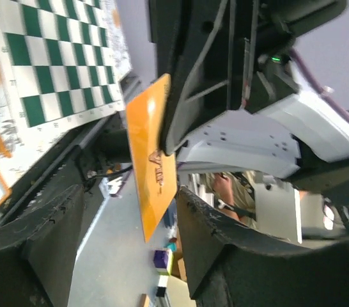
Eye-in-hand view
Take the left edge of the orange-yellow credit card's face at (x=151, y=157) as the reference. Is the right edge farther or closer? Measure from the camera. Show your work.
Normal (right, down, forward): x=0.94, y=0.10, z=-0.32
Result: Farther.
